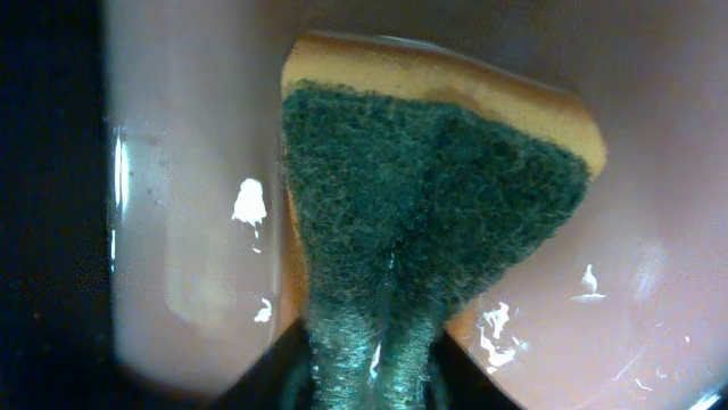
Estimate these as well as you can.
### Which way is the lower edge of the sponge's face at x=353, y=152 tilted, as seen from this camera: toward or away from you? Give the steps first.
Normal (right, down, forward): [-0.10, 0.40, -0.91]
Result: away

